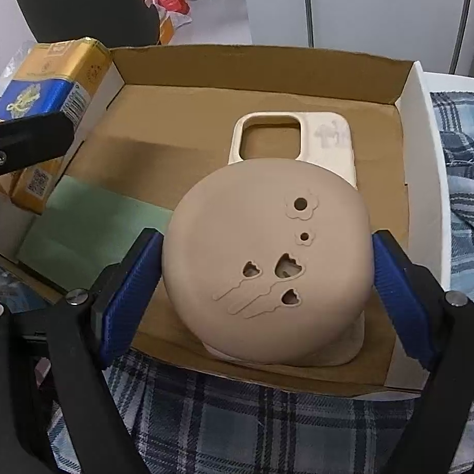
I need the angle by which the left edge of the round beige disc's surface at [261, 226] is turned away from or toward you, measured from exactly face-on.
4 degrees away
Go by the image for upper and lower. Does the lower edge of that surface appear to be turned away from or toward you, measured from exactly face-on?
toward
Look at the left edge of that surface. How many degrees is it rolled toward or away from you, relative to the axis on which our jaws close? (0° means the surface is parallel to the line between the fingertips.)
4 degrees away
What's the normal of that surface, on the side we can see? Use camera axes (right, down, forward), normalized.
(-0.13, -0.33, -0.93)
